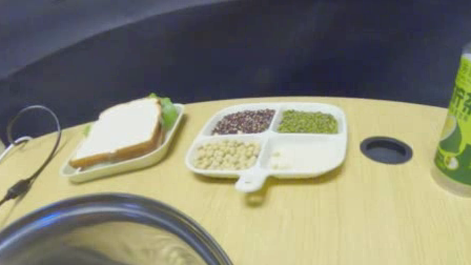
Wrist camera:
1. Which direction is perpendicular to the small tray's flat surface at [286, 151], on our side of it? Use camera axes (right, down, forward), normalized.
(-0.17, -0.86, -0.48)
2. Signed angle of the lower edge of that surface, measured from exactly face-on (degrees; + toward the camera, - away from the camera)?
56
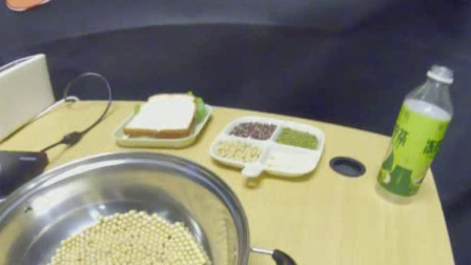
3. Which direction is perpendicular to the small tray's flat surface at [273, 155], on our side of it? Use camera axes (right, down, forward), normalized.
(0.01, -0.88, -0.47)
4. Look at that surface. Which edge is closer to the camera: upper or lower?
Lower
